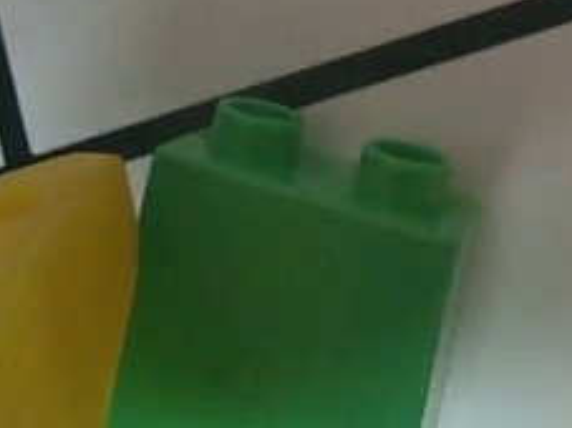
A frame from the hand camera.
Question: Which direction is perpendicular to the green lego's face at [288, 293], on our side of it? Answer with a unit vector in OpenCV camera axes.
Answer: (-0.25, 0.24, -0.94)

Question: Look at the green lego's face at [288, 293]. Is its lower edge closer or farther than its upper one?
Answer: farther

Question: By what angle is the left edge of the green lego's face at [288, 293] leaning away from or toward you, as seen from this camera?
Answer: away by 15 degrees

